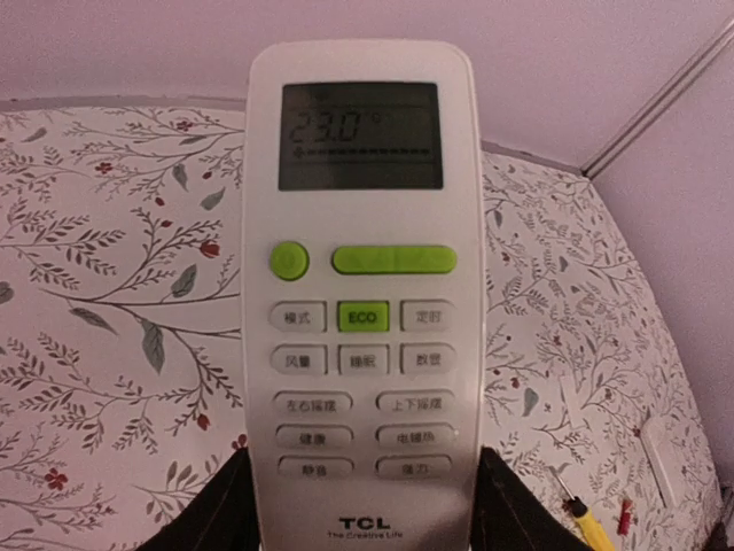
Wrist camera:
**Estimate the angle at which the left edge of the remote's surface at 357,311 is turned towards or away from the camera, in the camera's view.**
2 degrees towards the camera

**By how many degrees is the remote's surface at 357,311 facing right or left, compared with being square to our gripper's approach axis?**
3 degrees right

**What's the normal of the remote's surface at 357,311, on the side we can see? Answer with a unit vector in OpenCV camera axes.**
(0.05, -0.01, -1.00)

